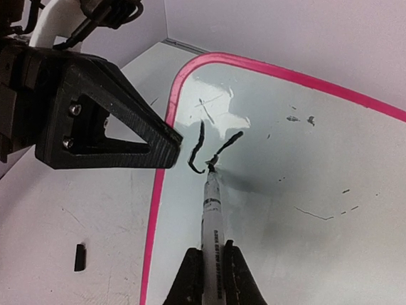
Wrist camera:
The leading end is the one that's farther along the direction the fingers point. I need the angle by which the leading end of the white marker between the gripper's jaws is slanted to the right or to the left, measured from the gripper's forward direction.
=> to the left by 1 deg
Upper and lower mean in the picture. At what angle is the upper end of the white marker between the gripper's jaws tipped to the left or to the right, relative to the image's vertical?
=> to the left by 1 deg
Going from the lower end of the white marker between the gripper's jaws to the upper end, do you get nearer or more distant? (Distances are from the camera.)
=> more distant
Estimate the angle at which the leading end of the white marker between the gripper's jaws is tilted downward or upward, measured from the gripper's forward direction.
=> upward by 1 deg
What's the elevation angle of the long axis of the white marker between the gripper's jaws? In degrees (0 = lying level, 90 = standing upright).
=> 24 deg
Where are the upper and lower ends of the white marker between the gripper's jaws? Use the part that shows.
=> (211, 164) and (214, 304)
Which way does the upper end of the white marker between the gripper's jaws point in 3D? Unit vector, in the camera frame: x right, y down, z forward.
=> (0.02, -0.53, 0.85)
